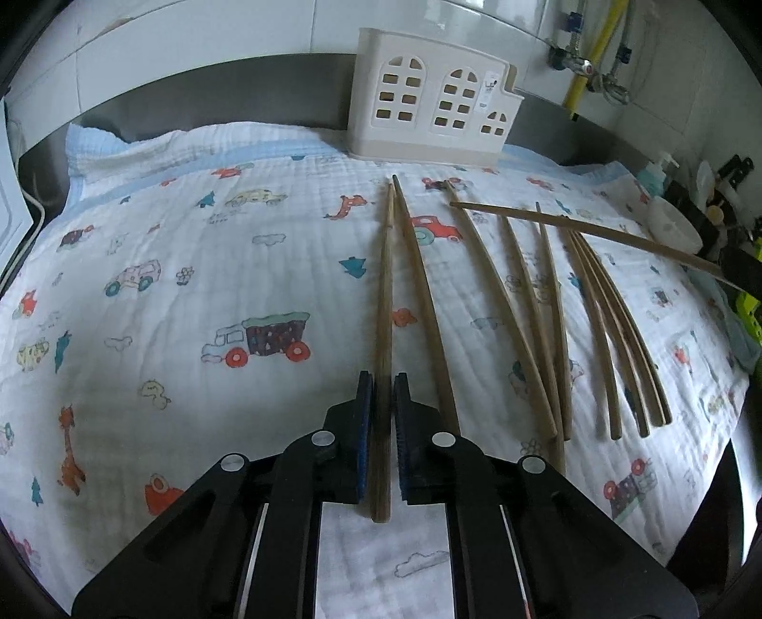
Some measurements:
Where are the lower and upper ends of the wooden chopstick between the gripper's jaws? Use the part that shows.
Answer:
<377, 522> and <389, 183>
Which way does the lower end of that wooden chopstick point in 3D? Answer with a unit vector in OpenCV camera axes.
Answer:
[-0.04, 0.79, -0.61]
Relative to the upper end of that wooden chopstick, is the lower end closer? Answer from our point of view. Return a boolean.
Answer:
True
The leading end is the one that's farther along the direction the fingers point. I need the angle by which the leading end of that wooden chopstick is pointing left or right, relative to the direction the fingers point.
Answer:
2 deg right.
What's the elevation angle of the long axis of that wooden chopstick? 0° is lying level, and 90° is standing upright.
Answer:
1 deg.
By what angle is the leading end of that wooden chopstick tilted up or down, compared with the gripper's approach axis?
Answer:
37 deg up.
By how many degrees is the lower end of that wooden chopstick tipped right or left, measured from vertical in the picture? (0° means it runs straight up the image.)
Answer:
2 deg left.
